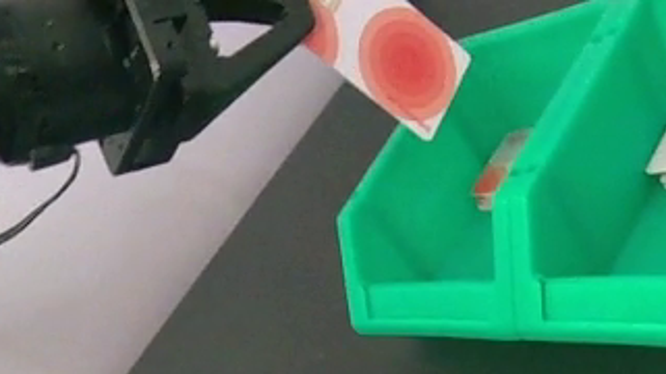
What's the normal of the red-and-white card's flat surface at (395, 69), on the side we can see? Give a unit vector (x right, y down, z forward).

(0.44, -0.21, -0.87)

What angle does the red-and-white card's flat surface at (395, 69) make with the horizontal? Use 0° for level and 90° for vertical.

75°

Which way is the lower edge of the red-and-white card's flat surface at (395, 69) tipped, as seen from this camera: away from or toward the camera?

toward the camera

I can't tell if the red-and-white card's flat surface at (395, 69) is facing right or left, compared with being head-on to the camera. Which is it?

right

